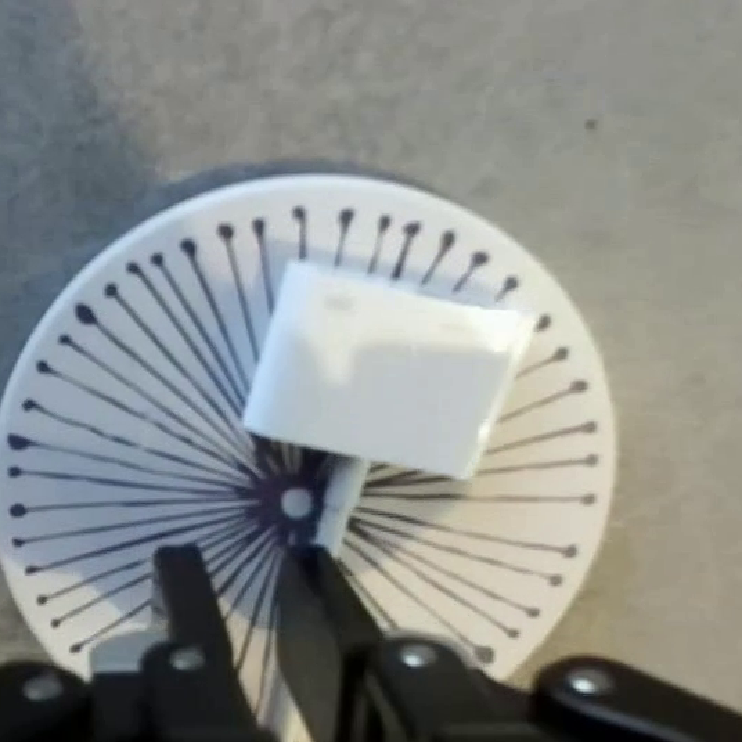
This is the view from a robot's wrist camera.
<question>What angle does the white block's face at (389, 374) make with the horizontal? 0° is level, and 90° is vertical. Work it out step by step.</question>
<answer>Normal (right, down, forward): x=0.23, y=0.16, z=-0.96
Up: x=0.22, y=0.24, z=-0.95
Result: 5 deg</answer>
